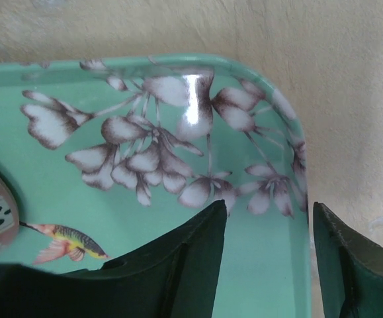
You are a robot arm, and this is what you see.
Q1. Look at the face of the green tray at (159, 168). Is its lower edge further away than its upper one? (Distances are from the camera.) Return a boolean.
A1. True

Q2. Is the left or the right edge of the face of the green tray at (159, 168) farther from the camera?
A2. Left.

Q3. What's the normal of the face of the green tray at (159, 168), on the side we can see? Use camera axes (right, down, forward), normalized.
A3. (-0.28, 0.50, -0.82)

